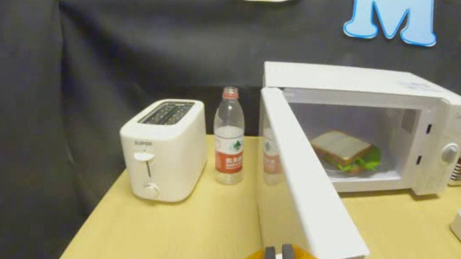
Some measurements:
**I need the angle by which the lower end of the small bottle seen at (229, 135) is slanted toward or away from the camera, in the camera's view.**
16° away

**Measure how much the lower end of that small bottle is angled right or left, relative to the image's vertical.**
0°

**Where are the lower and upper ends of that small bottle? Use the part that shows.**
(229, 184) and (229, 87)

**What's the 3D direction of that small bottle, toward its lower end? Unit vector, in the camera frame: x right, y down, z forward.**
(0.00, 0.97, 0.24)

